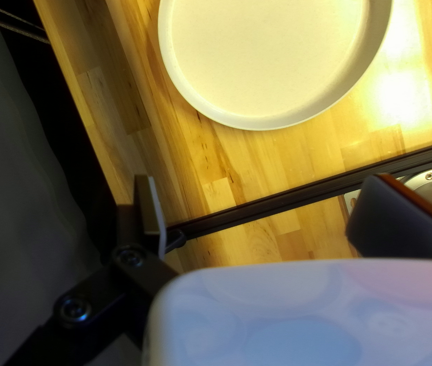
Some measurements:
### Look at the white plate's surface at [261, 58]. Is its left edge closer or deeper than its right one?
closer

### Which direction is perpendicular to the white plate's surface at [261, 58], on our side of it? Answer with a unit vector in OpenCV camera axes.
[0.15, 0.25, -0.96]

